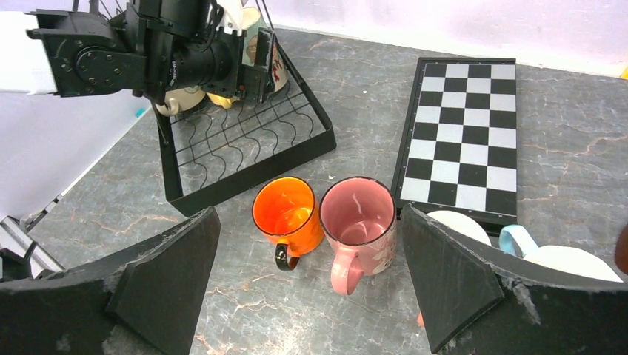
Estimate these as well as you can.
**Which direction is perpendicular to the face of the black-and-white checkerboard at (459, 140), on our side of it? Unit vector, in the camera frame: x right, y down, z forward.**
(-0.22, -0.54, -0.81)

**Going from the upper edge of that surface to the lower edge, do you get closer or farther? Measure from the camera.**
closer

